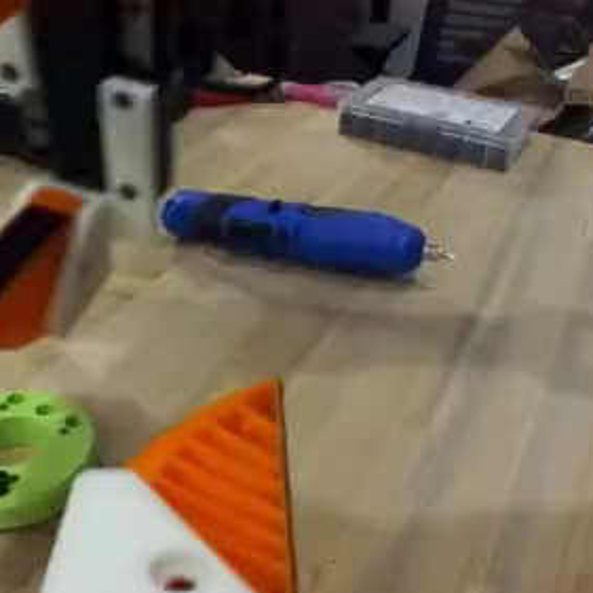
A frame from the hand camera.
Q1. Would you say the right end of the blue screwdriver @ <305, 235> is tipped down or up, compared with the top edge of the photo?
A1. Down

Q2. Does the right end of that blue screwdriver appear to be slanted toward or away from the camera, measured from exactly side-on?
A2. Toward

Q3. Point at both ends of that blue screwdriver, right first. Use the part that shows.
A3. <449, 259> and <161, 210>

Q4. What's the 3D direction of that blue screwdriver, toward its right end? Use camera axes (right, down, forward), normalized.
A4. [0.97, 0.18, -0.18]

